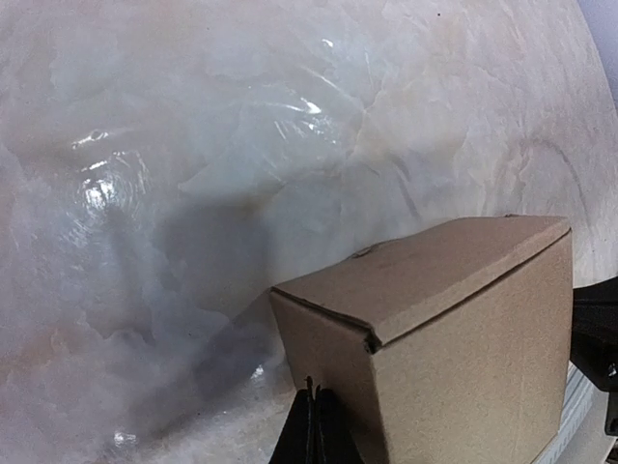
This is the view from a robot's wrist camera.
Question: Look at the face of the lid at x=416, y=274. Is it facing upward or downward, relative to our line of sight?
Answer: up

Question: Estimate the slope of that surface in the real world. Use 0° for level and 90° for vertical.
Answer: 88 degrees

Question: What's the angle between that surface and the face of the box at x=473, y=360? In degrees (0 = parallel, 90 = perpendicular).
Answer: 89 degrees

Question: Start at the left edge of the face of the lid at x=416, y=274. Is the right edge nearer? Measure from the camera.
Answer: yes

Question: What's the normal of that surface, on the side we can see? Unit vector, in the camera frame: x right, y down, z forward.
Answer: [-0.23, -0.96, -0.15]

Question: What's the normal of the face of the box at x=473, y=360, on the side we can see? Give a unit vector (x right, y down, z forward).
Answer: [0.39, 0.02, -0.92]

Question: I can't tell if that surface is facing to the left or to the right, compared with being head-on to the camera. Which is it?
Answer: right

